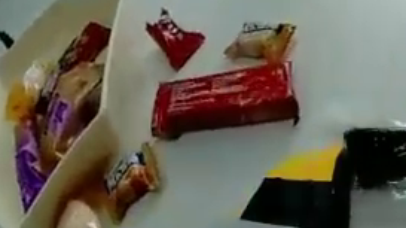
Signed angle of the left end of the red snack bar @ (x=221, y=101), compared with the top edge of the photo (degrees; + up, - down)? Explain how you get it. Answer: Ends: left (x=147, y=111); right (x=296, y=88)
Result: -9
